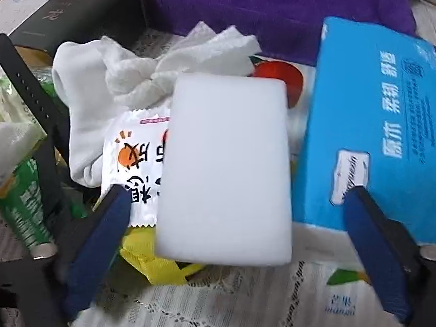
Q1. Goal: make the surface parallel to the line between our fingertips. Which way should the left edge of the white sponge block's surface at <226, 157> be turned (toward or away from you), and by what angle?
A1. turn it away from me by 3 deg

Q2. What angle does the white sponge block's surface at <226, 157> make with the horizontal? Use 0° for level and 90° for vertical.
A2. 11 deg

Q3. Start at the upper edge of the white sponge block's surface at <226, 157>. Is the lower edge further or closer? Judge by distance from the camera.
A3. closer

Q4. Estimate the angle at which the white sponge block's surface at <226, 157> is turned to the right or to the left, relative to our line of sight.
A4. to the right by 1 deg

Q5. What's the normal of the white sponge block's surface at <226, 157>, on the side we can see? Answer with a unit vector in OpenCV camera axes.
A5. (0.00, -0.35, -0.94)

